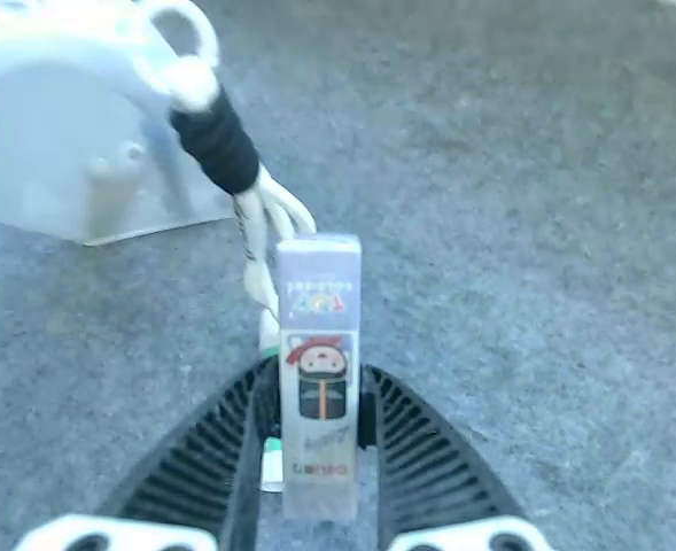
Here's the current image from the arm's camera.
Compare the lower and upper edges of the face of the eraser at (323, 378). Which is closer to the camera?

The upper edge.

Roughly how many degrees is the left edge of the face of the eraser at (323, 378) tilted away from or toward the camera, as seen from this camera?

Away from the camera by 6 deg.

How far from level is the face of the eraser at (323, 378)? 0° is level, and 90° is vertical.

44 deg.

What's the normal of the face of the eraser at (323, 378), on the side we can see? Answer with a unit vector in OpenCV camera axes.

x=-0.07, y=0.22, z=-0.97

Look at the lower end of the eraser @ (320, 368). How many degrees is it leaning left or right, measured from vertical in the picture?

0 deg.

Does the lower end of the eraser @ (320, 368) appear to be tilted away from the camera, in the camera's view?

Yep.

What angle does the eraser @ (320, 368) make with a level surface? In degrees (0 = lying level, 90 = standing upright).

43 deg.

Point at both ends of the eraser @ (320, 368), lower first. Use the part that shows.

(319, 518) and (320, 233)

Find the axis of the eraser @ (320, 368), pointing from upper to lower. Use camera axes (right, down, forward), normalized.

x=-0.01, y=0.97, z=0.22

